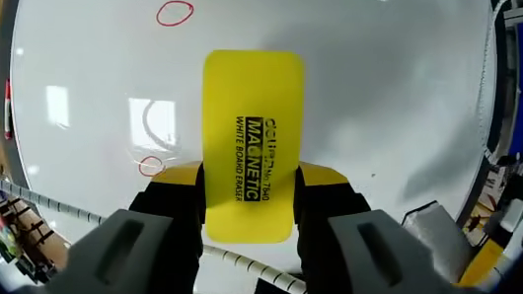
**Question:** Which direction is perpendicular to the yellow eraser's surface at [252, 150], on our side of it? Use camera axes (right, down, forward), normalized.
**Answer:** x=0.10, y=0.24, z=-0.97

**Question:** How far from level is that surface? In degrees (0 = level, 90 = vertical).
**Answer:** 8°

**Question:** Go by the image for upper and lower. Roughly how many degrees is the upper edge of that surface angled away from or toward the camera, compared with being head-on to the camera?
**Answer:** toward by 15°

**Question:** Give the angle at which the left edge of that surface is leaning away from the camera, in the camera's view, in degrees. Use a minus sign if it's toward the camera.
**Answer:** -3

